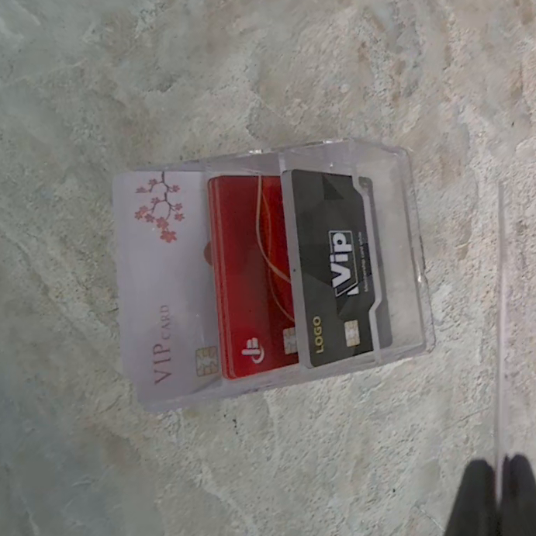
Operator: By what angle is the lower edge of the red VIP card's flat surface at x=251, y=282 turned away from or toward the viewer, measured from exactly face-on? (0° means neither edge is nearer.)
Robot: toward by 5 deg
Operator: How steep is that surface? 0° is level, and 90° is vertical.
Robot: 47 deg
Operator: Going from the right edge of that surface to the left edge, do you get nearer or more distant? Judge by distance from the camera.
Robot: nearer
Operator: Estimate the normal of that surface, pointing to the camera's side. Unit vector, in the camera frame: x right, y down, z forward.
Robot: (0.33, -0.10, -0.94)
